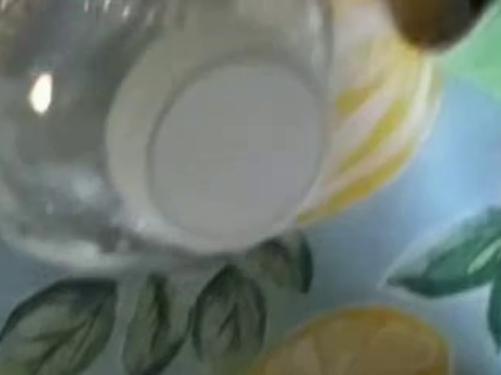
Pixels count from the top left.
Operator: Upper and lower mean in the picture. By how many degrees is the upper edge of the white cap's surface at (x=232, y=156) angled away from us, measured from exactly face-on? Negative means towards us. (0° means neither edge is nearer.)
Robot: -20
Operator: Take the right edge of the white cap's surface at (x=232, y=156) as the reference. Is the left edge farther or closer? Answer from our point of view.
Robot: Closer
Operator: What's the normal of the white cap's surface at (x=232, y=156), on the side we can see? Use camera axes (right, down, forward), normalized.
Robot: [0.35, 0.35, -0.87]
